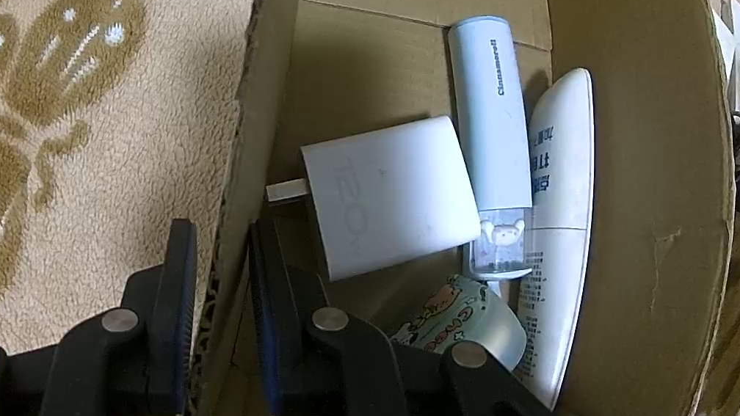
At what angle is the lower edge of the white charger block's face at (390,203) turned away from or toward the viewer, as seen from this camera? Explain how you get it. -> Normal (right, down, forward): [0.19, -0.10, -0.98]
Result: Toward the viewer by 6°.
